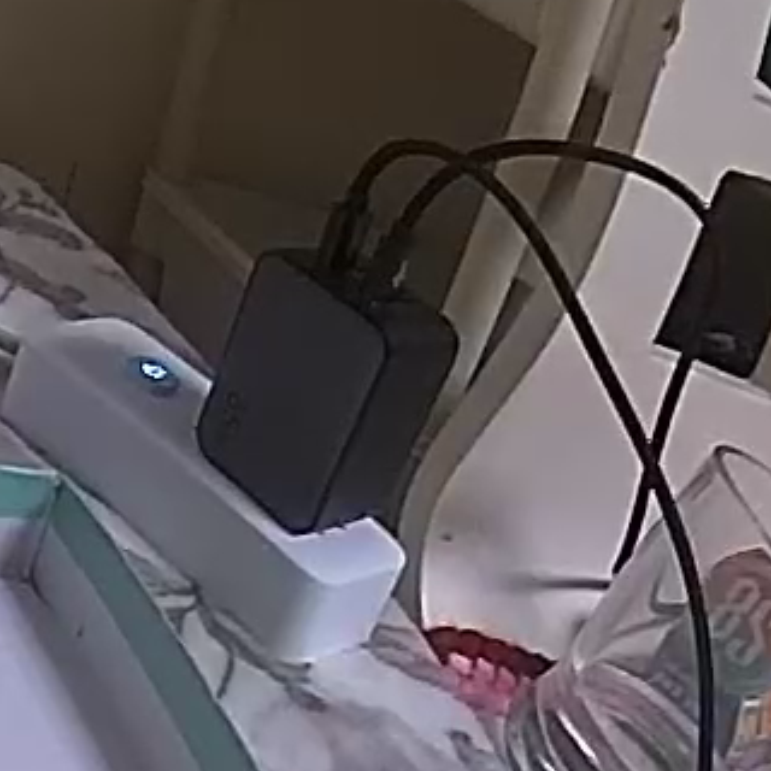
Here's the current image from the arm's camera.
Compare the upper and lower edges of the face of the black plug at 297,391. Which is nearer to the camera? the upper edge
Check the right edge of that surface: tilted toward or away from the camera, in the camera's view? toward the camera
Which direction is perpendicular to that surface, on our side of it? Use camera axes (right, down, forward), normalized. x=-0.51, y=0.12, z=-0.85
